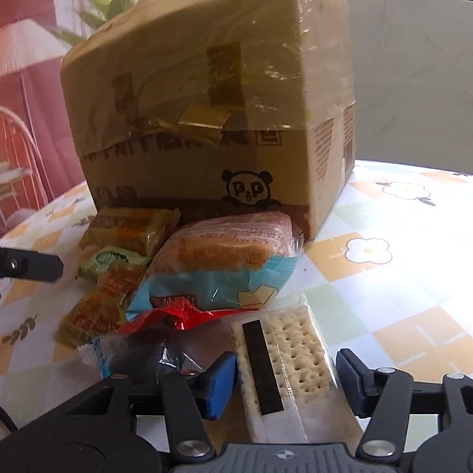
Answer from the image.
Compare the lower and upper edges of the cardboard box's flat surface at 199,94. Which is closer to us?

upper

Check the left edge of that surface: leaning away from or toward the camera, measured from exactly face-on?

away

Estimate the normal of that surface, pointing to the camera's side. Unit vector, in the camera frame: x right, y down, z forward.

[-0.46, 0.52, -0.72]

